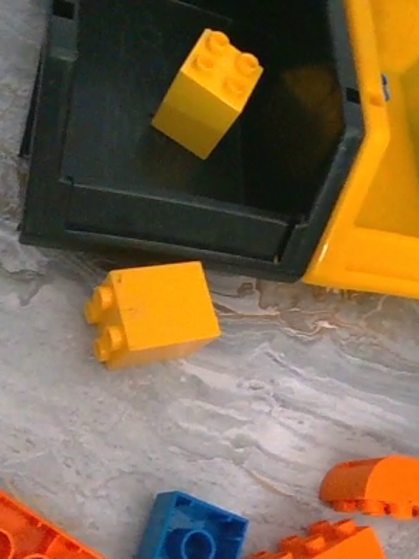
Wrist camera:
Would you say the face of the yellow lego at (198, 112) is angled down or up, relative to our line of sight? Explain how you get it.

Normal (right, down, forward): [-0.34, 0.77, -0.54]
Result: Down.

